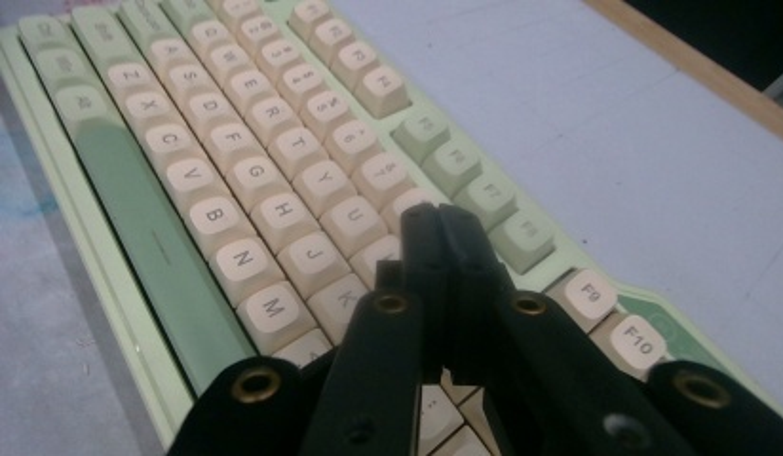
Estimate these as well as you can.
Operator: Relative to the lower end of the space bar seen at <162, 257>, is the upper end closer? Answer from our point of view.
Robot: No.
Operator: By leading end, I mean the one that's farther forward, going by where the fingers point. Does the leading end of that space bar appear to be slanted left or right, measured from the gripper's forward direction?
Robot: Left.
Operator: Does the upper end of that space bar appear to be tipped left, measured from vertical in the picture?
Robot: Yes.
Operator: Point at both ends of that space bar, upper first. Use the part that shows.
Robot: <91, 123> and <226, 376>
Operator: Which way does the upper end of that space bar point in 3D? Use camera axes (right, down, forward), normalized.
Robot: x=-0.59, y=-0.71, z=0.37
